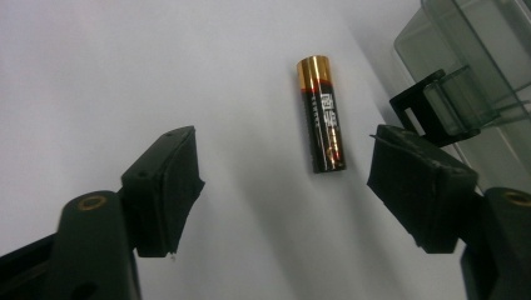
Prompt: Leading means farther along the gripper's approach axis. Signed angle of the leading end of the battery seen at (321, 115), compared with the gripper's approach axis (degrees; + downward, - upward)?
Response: -68

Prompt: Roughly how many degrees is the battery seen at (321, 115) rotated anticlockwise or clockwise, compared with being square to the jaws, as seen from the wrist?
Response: 8° anticlockwise

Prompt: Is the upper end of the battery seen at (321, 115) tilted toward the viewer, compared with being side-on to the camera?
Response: Nope

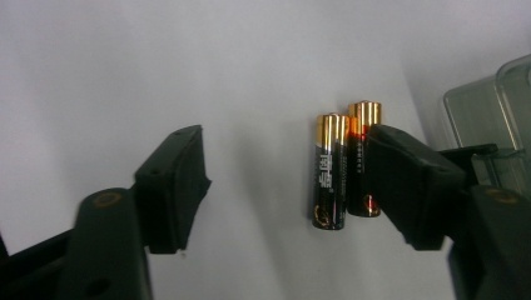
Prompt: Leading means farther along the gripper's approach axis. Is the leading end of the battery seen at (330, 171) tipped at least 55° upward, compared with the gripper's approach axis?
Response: Yep

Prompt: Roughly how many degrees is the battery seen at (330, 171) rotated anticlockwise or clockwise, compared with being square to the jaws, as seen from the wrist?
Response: 3° clockwise

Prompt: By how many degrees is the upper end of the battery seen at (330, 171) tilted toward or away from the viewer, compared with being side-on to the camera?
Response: 5° toward

